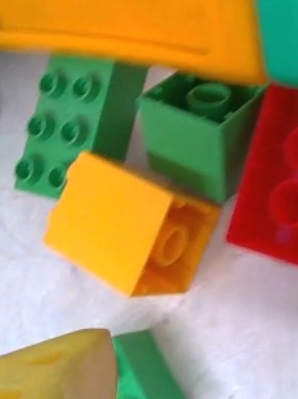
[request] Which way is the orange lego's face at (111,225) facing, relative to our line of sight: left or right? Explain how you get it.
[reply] Normal (right, down, forward): [-0.56, -0.13, -0.82]
Result: Left
